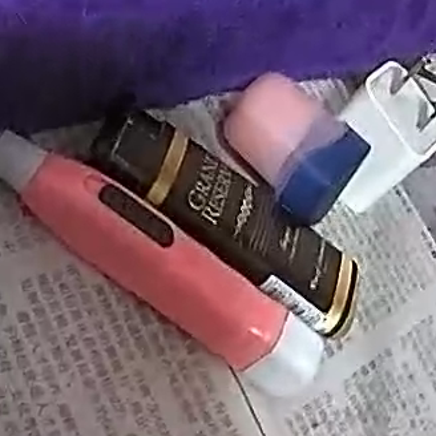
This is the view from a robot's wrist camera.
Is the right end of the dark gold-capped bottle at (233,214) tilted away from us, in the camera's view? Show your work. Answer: Ends: right (358,310); left (103,122)
Axis, left to right (right, down, forward): (0.79, 0.54, 0.28)
Result: Yep
